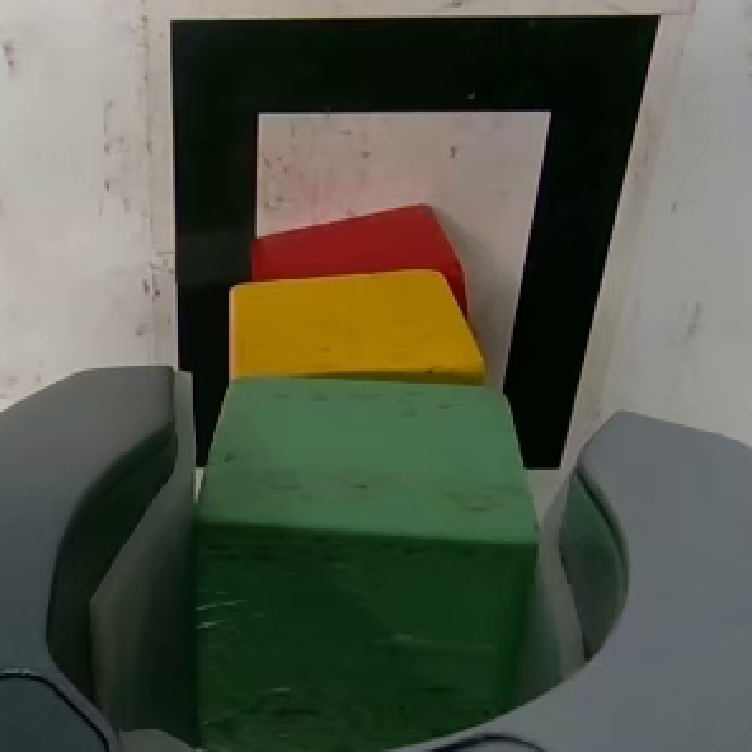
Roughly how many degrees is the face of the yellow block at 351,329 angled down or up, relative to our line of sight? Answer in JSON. {"direction": "up", "degrees": 59}
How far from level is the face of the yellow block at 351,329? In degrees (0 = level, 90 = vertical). 84 deg
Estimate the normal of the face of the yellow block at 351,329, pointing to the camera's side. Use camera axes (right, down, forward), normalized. [-0.01, -0.84, -0.55]
